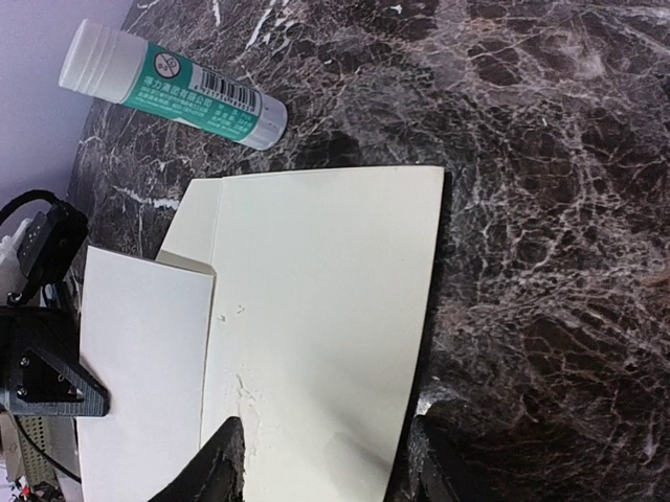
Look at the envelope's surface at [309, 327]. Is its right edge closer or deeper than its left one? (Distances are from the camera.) closer
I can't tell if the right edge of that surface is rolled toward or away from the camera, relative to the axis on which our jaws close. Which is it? toward the camera
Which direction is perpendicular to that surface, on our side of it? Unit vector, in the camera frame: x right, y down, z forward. [-0.60, -0.11, -0.79]
